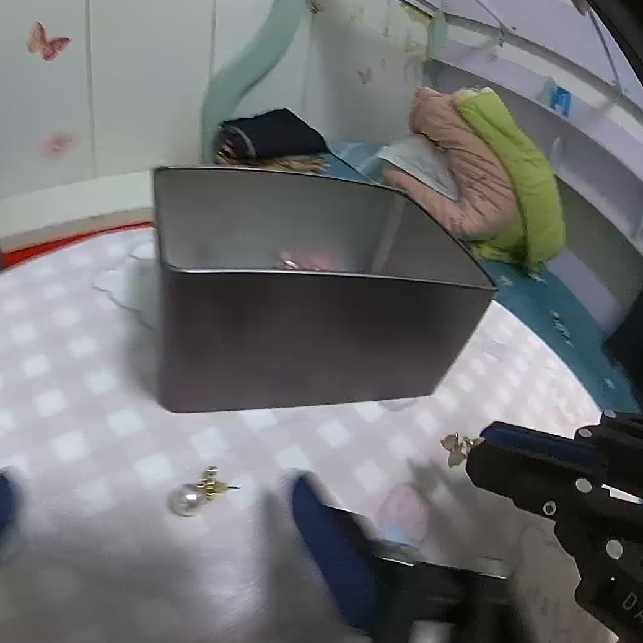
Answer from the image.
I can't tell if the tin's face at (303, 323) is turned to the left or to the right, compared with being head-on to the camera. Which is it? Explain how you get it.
Normal (right, down, forward): [0.33, 0.66, -0.67]
Result: to the right
